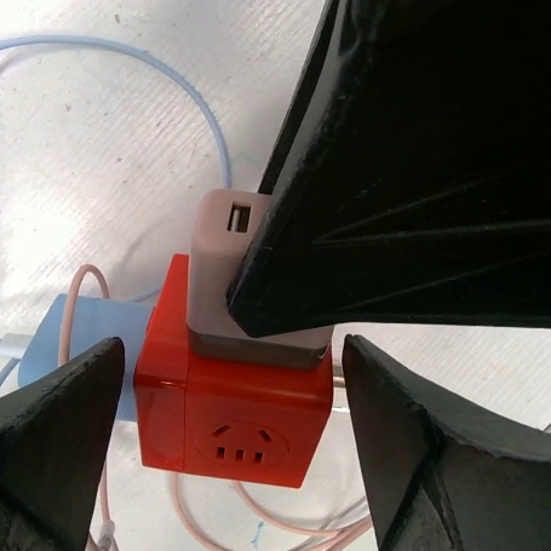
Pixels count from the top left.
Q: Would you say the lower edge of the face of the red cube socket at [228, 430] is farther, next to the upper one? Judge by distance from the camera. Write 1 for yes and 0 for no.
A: 1
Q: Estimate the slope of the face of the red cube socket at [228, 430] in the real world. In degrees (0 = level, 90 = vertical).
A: 30°
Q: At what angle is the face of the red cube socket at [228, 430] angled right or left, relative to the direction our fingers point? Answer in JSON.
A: {"direction": "left", "degrees": 7}
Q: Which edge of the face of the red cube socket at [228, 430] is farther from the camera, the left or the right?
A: left
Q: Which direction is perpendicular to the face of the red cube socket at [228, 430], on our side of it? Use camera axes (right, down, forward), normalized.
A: [-0.08, 0.61, -0.79]
